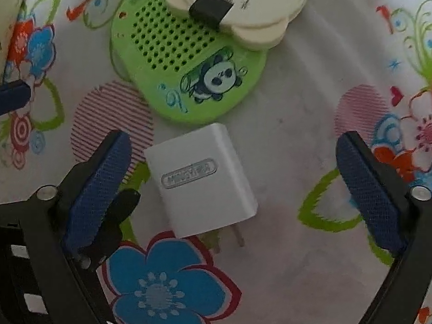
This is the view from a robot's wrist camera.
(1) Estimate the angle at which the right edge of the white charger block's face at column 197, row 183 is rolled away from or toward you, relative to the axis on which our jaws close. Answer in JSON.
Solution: {"direction": "toward", "degrees": 9}
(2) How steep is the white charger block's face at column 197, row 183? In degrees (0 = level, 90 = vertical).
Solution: 2 deg
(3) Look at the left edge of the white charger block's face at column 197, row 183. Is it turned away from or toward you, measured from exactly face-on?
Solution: away
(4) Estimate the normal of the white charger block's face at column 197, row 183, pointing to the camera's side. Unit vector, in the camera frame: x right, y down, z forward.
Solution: (-0.21, 0.08, -0.98)
